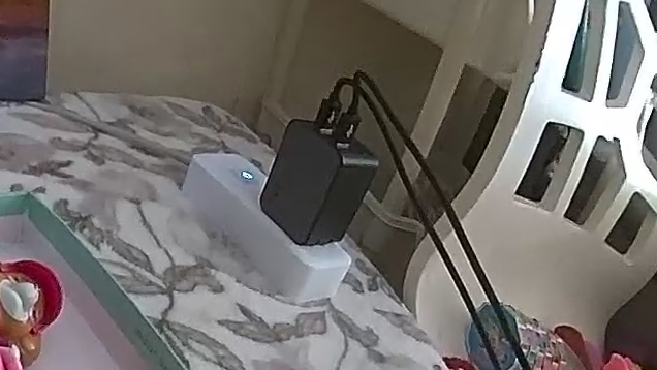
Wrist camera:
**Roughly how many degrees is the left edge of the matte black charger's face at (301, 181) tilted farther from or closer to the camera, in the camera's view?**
farther by 37 deg

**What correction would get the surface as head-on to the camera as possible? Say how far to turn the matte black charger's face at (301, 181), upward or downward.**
turn it up by 6 deg

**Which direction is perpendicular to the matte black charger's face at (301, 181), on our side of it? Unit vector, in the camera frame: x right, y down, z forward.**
[-0.57, 0.08, -0.82]

